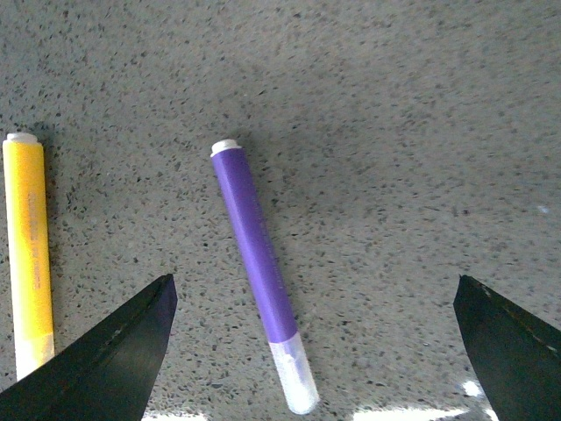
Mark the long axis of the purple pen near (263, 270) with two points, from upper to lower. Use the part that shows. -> (223, 140) and (306, 413)
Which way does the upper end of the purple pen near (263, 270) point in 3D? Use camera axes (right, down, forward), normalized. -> [-0.29, -0.96, 0.01]
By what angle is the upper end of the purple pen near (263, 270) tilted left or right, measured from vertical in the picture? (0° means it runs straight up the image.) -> 17° left
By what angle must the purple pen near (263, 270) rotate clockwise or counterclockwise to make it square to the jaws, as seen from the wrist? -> turn it 21° clockwise
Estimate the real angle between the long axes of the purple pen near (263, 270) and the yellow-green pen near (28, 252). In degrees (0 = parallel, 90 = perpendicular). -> 14°
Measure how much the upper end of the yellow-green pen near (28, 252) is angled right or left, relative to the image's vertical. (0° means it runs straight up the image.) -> 3° left
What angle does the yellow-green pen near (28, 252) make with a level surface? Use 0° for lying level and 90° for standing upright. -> 3°
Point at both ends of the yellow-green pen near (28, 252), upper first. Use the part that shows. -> (22, 132) and (35, 375)
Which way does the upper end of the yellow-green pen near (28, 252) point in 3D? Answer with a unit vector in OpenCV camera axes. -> [-0.04, -1.00, 0.00]
